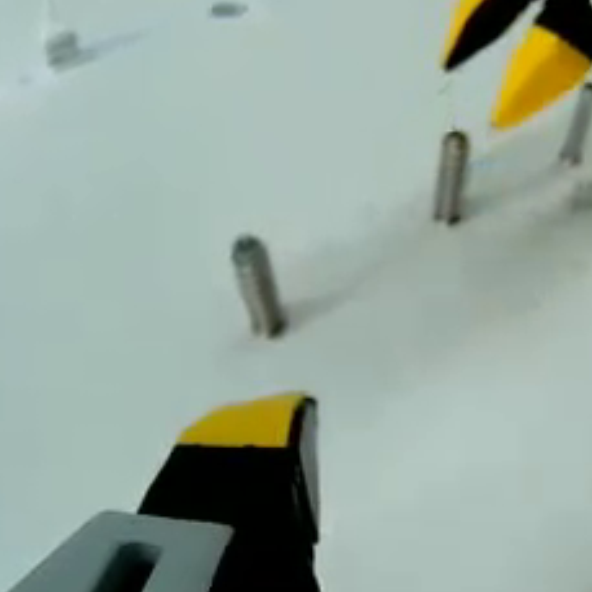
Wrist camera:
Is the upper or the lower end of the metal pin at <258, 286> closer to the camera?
upper
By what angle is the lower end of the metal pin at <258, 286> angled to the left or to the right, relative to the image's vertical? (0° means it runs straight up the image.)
right by 16 degrees
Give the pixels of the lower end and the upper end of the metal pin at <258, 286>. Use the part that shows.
<273, 337> and <244, 235>
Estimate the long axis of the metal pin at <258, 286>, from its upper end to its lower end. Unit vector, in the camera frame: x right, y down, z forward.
[0.13, 0.62, 0.78]
